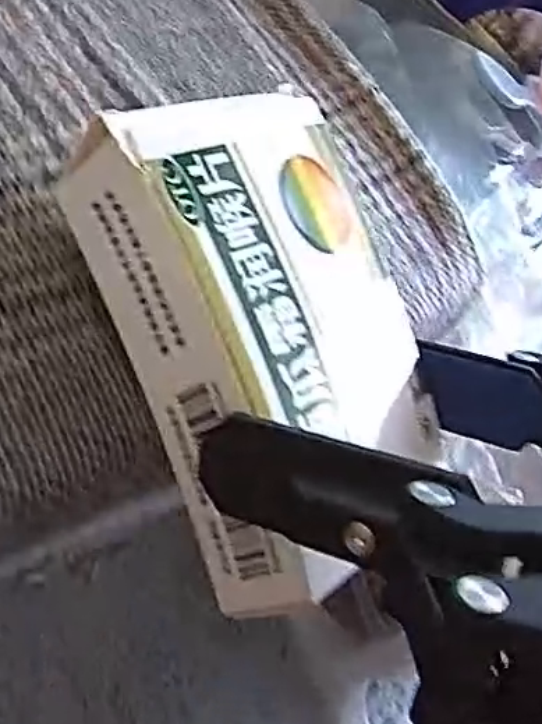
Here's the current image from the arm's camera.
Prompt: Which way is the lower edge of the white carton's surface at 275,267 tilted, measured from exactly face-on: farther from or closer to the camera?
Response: Closer to the camera.

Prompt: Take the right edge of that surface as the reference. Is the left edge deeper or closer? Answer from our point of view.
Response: Closer.

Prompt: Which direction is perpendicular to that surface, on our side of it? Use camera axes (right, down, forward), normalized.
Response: (0.68, -0.28, -0.68)

